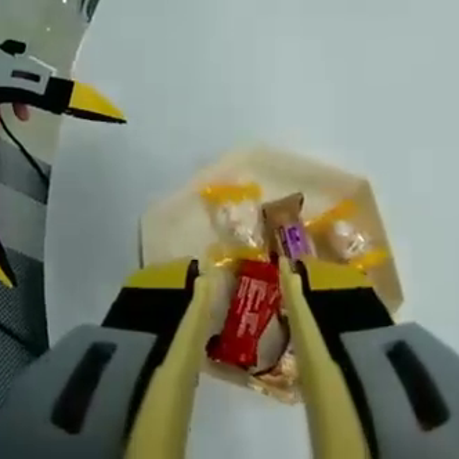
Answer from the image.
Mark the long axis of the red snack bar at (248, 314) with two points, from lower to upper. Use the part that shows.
(230, 364) and (265, 262)
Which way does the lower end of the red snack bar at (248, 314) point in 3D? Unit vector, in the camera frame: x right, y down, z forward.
x=-0.33, y=0.91, z=-0.23
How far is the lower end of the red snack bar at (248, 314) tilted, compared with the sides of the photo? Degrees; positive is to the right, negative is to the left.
-19
